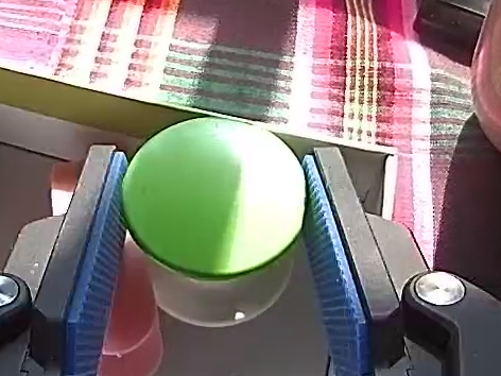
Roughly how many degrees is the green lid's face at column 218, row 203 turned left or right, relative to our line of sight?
1 deg right
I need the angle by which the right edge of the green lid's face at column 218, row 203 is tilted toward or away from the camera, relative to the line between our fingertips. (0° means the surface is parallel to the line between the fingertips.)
0 deg
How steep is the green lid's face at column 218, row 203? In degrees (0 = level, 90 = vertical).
1 deg
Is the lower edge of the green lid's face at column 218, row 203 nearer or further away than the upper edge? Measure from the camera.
nearer
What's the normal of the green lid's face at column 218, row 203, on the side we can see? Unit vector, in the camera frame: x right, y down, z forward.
x=0.06, y=-0.44, z=-0.90
